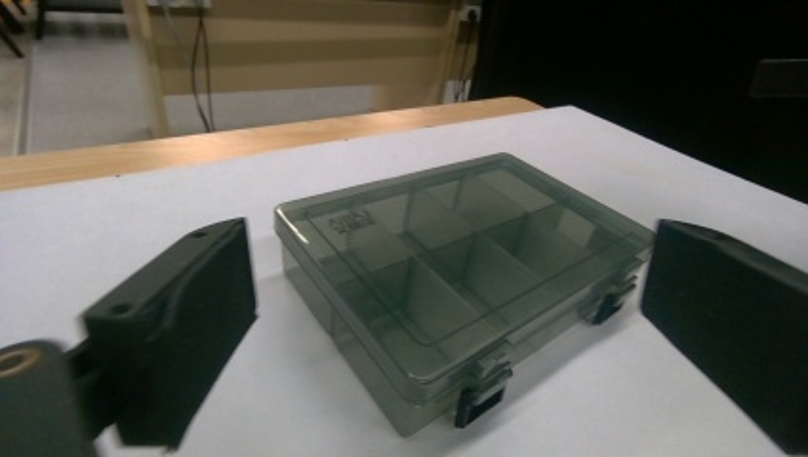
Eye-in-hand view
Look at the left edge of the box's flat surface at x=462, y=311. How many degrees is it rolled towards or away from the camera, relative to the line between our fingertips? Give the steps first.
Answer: Normal (right, down, forward): x=0.13, y=-0.82, z=-0.55
Line between the fingertips: x=1.00, y=0.00, z=0.00
Result: 8 degrees towards
